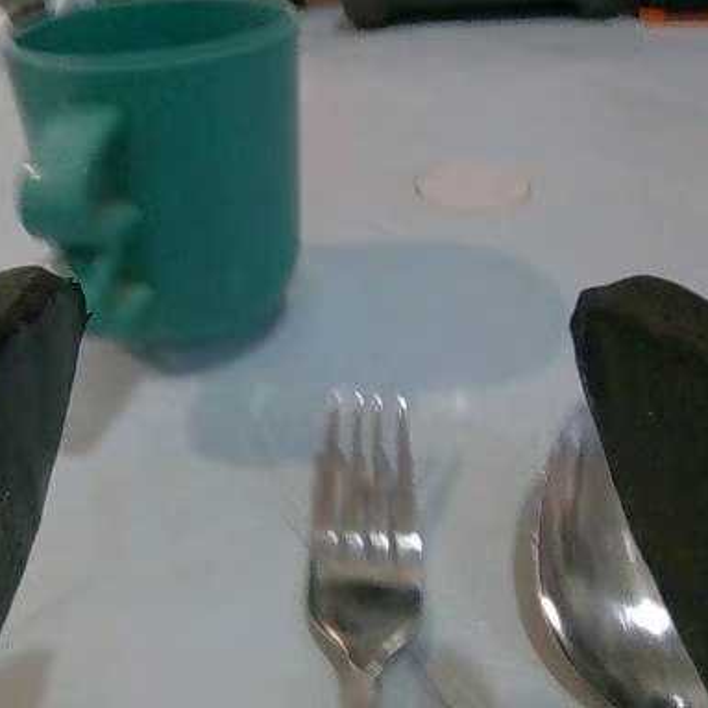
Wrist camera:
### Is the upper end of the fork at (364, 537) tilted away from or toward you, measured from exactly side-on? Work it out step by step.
Ends: upper (366, 391); lower (363, 704)
Axis, lower to upper (right, down, forward): x=0.02, y=-0.61, z=0.79
Result: Away

